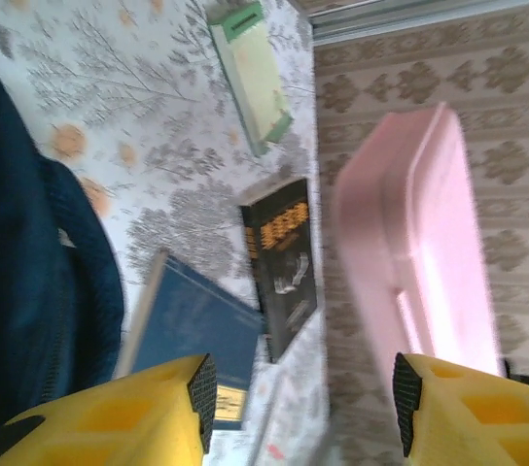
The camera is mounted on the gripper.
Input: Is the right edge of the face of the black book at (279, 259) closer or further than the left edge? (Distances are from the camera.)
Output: further
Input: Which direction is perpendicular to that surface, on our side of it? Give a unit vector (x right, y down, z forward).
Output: [0.86, 0.04, -0.52]
